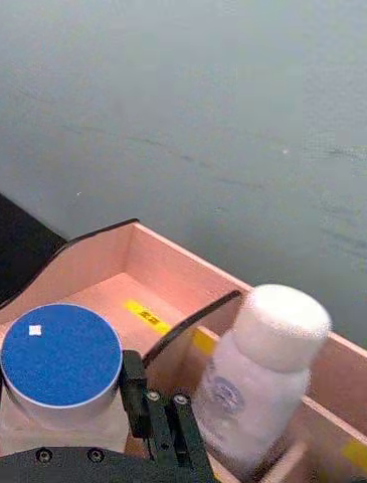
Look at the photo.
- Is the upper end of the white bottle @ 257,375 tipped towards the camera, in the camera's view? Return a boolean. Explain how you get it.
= Ends: upper 298,290; lower 215,461
Axis, lower to upper (right, down, forward): x=0.25, y=-0.89, z=-0.38
Result: true
